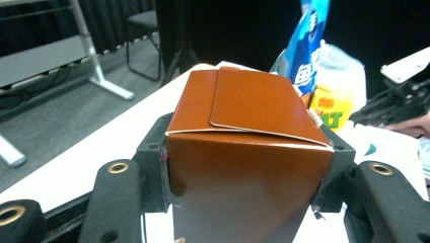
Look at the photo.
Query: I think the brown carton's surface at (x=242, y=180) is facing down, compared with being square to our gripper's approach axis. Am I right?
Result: Yes
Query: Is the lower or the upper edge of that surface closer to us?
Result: Upper
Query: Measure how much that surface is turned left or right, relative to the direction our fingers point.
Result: Left by 3°
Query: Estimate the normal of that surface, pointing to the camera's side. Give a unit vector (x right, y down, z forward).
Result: x=-0.04, y=0.45, z=-0.89
